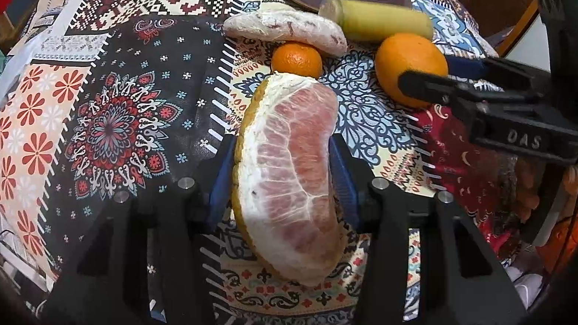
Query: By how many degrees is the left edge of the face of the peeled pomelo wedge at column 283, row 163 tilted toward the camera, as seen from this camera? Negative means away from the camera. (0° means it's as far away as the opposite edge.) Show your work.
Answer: Normal (right, down, forward): (0.27, -0.33, -0.91)
Result: 15
